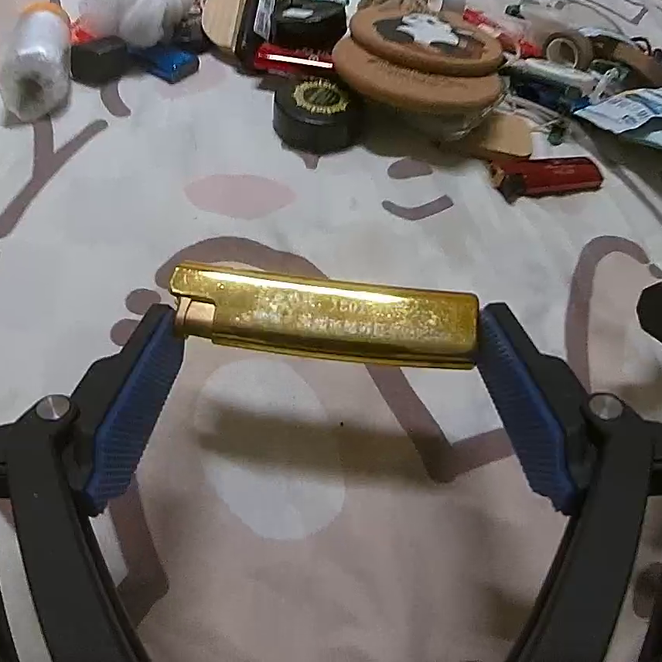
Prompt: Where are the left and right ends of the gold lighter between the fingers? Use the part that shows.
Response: (168, 291) and (476, 338)

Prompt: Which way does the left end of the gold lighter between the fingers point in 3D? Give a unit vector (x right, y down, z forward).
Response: [-0.99, -0.15, 0.00]

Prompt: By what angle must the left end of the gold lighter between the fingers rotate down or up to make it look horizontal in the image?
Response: turn it 9° down

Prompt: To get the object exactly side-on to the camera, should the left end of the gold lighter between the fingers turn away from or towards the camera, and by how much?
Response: turn it 2° towards the camera

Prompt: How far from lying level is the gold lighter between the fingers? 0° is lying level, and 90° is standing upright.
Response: 4°

